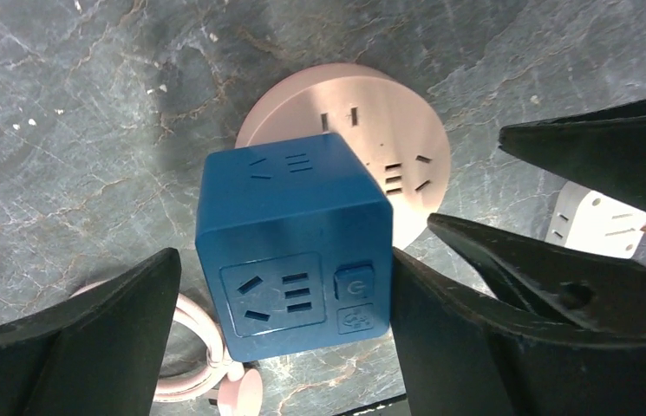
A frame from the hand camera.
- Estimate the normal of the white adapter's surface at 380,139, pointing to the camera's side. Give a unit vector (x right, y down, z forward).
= x=0.22, y=0.48, z=-0.85
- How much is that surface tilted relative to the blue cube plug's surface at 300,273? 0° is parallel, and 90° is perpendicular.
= 3°.
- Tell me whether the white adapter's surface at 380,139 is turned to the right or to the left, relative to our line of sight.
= Right.
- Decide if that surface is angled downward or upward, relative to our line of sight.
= Down.
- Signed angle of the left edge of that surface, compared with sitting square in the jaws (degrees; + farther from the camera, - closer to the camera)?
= -8
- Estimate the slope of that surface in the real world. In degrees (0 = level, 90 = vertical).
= 1°.
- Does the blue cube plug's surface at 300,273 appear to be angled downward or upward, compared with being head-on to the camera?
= Down.
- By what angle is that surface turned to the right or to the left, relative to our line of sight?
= 12° right.
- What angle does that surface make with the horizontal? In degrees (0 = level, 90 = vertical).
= 4°.
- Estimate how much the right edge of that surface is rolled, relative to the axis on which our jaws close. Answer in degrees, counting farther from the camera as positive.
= 7
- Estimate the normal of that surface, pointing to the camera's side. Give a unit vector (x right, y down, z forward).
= x=0.22, y=0.44, z=-0.87
